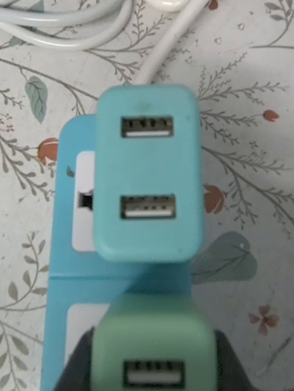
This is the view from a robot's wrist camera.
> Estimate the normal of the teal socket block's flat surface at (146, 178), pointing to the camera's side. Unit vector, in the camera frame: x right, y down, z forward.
(-0.04, -0.16, -0.99)
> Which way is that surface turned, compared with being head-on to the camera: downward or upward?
Up
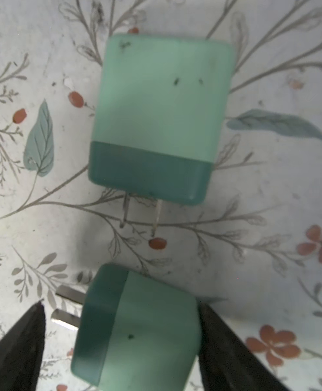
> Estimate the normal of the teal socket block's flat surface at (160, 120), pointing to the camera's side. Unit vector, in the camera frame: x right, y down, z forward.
(-0.08, 0.13, -0.99)
